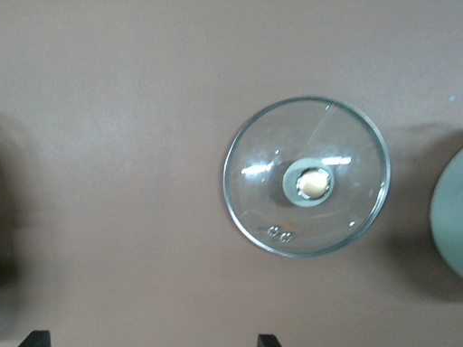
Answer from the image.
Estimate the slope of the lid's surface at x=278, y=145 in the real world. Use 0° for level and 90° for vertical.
0°

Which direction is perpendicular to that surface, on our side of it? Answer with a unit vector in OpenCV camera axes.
(0.03, 0.05, -1.00)

